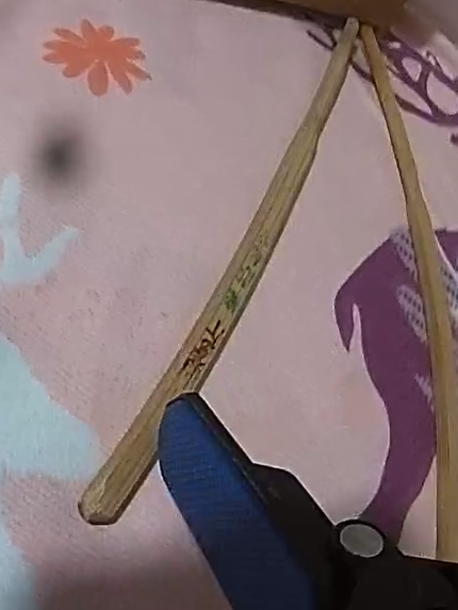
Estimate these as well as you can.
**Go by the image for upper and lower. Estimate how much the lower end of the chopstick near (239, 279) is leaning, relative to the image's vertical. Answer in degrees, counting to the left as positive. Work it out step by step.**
Ends: lower (85, 519); upper (355, 19)
Result: 28

